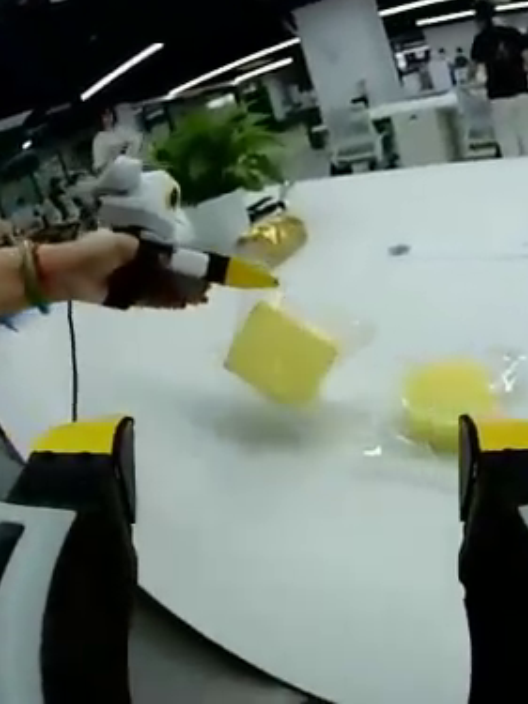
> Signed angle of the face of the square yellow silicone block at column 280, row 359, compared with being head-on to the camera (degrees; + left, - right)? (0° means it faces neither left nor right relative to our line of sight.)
6
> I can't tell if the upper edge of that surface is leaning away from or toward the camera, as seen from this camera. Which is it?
Toward.
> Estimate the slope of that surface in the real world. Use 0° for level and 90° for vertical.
65 degrees.
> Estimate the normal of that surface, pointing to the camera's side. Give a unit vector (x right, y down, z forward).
x=-0.15, y=0.19, z=-0.97
